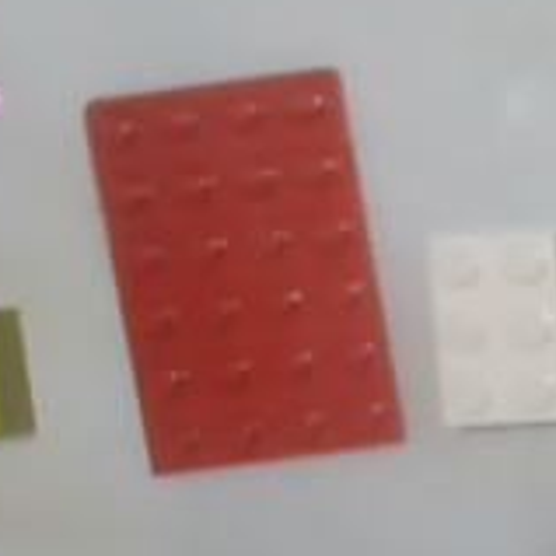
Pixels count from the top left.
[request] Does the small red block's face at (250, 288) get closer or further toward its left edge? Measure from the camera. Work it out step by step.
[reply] Normal (right, down, forward): [-0.32, -0.02, -0.95]
Result: further
